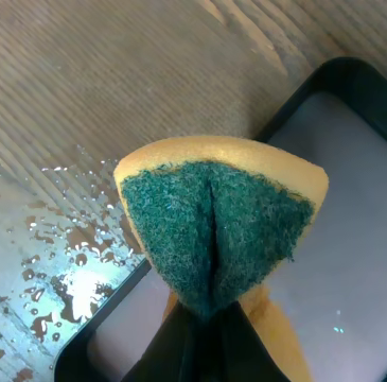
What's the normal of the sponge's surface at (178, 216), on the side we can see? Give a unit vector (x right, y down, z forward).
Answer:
x=-0.03, y=-0.11, z=-0.99
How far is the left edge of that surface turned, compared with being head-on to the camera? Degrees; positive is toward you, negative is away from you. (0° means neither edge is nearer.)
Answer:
-4
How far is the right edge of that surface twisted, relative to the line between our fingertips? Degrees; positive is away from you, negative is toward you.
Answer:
1
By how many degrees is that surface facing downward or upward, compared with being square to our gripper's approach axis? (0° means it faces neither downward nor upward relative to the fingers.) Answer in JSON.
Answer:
{"direction": "up", "degrees": 32}
